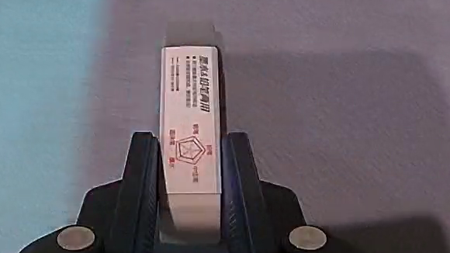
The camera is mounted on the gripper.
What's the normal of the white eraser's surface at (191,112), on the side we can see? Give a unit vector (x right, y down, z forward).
x=0.10, y=-0.53, z=-0.84

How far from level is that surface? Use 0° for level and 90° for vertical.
10 deg

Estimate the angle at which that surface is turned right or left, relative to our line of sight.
3 deg right

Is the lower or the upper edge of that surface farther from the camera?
The upper edge

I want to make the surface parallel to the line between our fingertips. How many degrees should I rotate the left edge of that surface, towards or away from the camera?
Turn it 2 deg away from the camera

